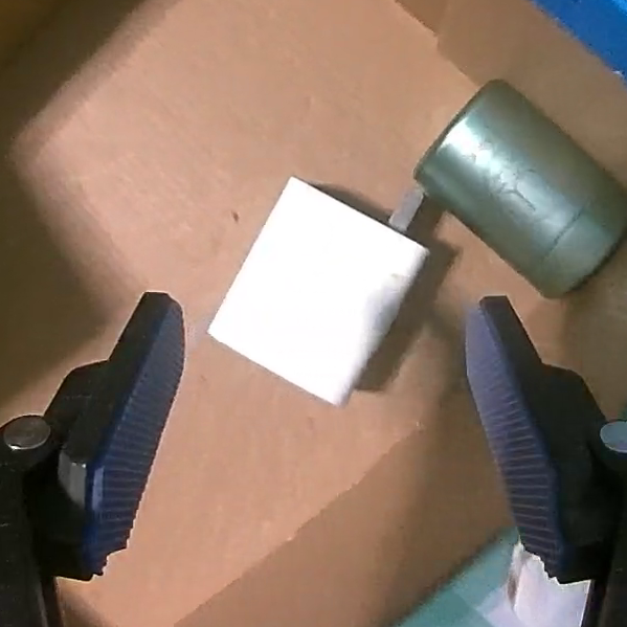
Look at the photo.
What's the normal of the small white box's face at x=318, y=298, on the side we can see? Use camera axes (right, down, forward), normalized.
x=-0.09, y=0.13, z=-0.99
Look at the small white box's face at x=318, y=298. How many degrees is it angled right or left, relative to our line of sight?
5° left
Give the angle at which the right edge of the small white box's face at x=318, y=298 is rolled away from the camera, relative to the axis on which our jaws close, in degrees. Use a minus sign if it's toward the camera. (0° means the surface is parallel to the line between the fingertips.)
-4
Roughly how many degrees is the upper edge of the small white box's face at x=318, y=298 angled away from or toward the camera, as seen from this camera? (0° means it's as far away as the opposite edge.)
6° toward
